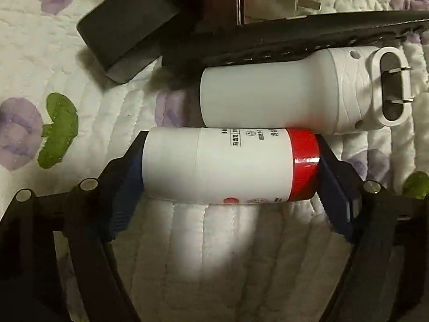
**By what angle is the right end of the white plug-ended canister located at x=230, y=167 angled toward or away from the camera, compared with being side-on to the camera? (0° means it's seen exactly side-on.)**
Toward by 3°.

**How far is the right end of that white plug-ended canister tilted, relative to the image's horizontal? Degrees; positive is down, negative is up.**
0

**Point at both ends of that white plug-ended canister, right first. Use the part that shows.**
x=319, y=163 and x=142, y=163

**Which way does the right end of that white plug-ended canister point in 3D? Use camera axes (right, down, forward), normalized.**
x=0.99, y=0.01, z=-0.11

